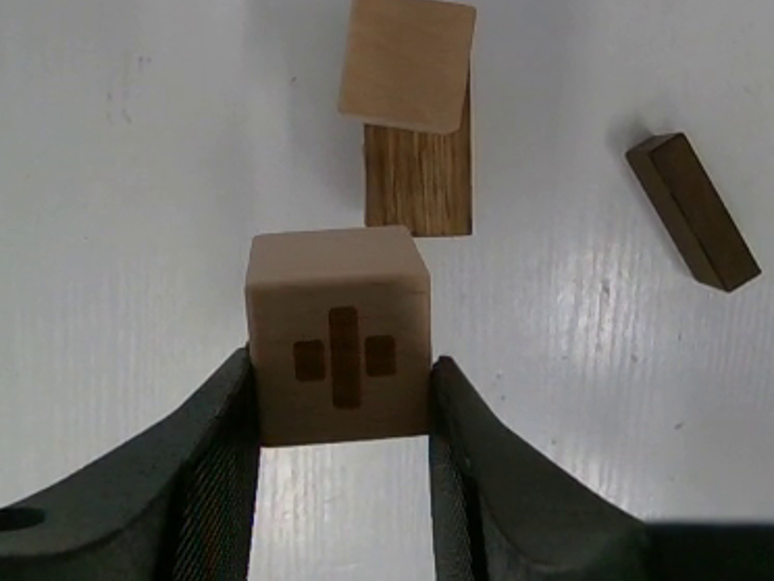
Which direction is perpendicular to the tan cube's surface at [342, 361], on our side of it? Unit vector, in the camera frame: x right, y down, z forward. x=0.09, y=0.35, z=-0.93
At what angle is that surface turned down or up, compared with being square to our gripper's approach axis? 31 degrees up
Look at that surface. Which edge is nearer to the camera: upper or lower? Upper
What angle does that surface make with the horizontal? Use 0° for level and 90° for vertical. 13 degrees
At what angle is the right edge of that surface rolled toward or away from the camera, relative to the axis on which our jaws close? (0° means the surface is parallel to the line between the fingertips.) 5 degrees away
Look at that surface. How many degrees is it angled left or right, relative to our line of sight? 3 degrees right
